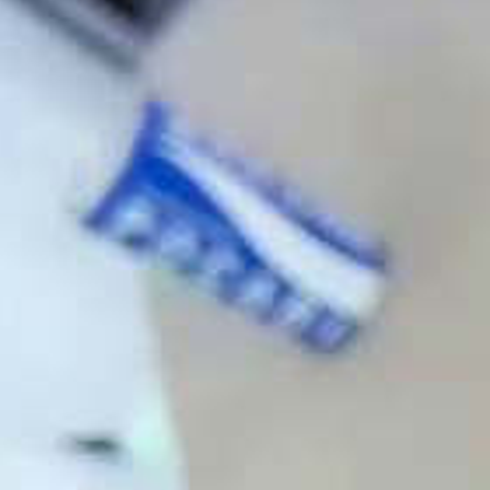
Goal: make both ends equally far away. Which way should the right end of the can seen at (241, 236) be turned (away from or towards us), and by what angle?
Turn it towards us by 26°
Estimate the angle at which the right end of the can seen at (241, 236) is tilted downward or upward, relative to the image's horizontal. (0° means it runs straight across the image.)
Downward by 32°
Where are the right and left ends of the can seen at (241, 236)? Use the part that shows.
(371, 316) and (111, 156)
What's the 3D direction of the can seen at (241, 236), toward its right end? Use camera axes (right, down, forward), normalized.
[0.77, 0.47, 0.43]
